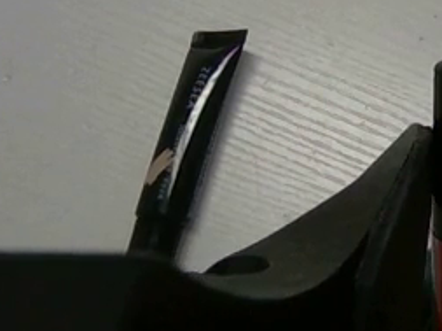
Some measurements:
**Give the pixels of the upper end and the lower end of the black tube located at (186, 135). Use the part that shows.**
(220, 23) and (150, 255)

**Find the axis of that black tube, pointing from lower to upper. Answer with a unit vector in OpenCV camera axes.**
x=0.23, y=-0.95, z=0.19

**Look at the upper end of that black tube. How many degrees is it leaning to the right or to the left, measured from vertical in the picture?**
17 deg right

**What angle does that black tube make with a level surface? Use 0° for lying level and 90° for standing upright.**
3 deg

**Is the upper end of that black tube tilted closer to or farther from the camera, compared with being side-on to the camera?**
farther

